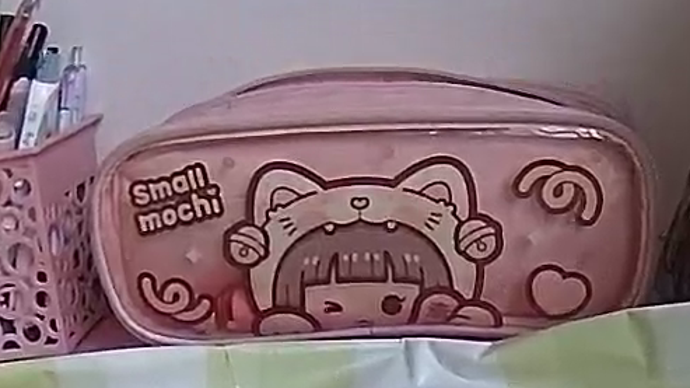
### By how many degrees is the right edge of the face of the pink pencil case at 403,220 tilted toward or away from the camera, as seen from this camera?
1° toward the camera

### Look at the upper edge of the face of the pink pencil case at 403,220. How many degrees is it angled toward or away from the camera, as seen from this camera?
13° toward the camera

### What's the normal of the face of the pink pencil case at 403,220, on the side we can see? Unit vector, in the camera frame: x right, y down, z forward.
[-0.07, 0.20, -0.98]

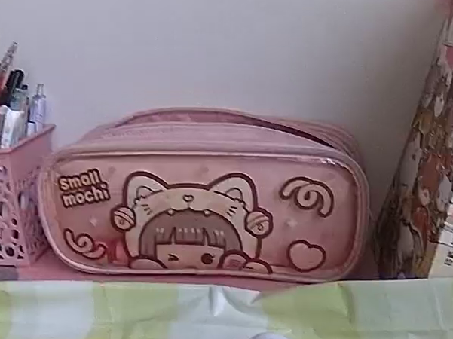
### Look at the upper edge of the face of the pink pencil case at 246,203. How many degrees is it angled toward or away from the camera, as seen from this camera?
18° toward the camera

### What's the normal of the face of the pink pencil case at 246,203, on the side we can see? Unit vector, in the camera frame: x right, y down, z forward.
[-0.08, 0.25, -0.97]

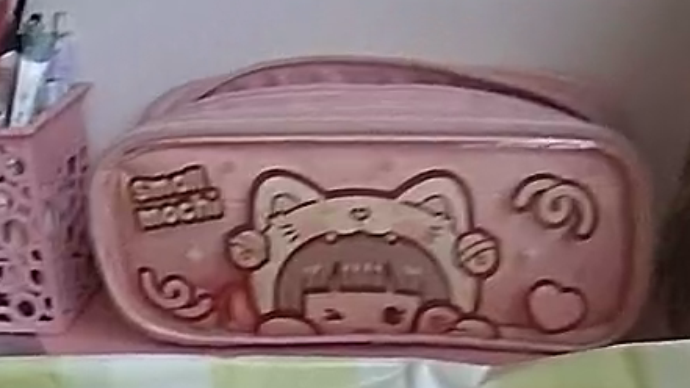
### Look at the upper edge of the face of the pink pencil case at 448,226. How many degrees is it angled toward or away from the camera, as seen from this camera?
18° toward the camera

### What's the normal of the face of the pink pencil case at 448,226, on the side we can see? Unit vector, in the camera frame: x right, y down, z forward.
[-0.03, 0.28, -0.96]

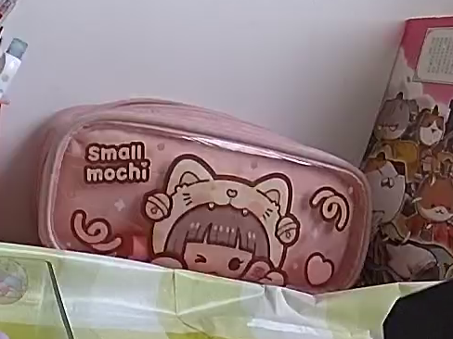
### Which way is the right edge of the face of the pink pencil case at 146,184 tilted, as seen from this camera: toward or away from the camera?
away from the camera

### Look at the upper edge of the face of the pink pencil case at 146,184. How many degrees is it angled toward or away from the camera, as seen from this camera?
10° toward the camera

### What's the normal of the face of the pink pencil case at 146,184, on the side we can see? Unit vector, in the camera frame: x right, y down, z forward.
[0.31, 0.16, -0.94]

